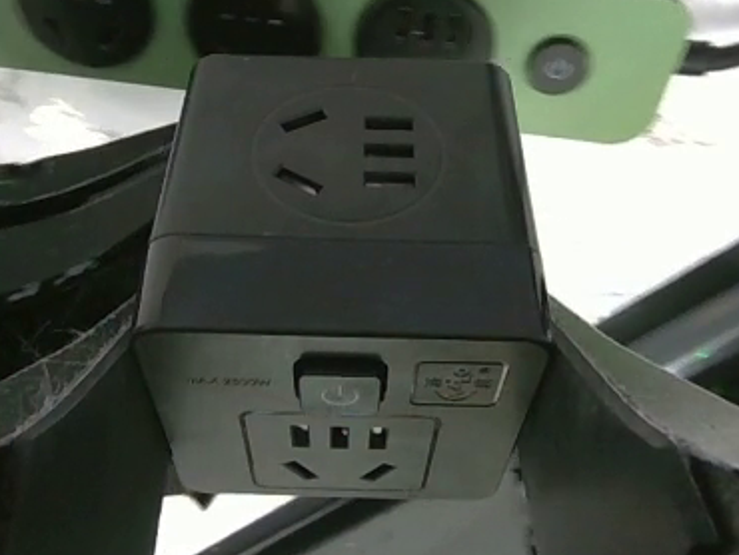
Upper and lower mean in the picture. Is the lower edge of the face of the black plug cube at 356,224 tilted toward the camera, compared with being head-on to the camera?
Yes
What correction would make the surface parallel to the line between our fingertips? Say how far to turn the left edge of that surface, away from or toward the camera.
Turn it away from the camera by 3 degrees
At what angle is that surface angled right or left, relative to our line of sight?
Right by 4 degrees
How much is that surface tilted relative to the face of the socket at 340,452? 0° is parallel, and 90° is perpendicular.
84 degrees
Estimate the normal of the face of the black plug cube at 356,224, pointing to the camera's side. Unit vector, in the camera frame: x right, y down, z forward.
x=0.07, y=-0.55, z=-0.83
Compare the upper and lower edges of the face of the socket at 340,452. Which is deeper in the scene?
Lower
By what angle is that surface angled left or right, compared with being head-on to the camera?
Left by 3 degrees
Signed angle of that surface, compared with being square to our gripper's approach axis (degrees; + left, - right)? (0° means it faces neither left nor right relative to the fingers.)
1
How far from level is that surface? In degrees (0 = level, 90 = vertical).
8 degrees
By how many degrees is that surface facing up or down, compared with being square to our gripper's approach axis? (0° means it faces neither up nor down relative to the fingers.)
Up by 6 degrees
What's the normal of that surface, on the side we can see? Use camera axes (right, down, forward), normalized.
x=0.00, y=0.77, z=-0.64
